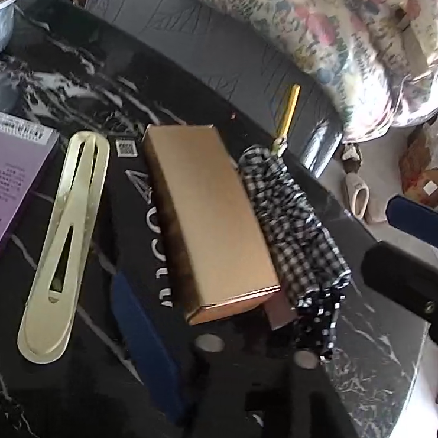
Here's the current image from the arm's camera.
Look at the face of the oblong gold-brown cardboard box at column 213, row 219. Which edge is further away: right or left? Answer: Right
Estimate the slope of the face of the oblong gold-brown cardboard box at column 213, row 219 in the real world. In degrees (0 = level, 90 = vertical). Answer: 2 deg
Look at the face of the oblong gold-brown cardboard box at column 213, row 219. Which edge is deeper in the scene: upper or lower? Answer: Upper
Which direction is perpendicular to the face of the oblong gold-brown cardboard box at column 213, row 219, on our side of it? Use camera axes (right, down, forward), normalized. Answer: (0.43, -0.50, -0.75)
